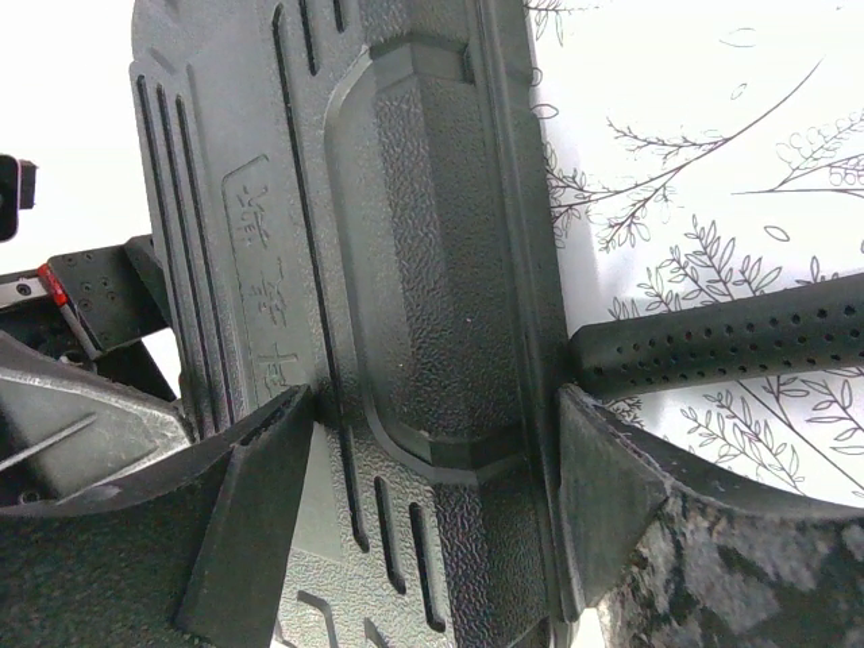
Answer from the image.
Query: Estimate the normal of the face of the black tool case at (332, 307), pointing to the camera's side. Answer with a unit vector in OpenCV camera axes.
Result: (-0.73, 0.13, -0.67)
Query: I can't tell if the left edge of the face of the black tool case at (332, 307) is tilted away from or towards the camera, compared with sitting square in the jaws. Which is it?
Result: away from the camera
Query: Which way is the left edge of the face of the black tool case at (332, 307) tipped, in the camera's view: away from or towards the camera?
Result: away from the camera
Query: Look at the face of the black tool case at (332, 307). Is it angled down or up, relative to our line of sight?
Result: down
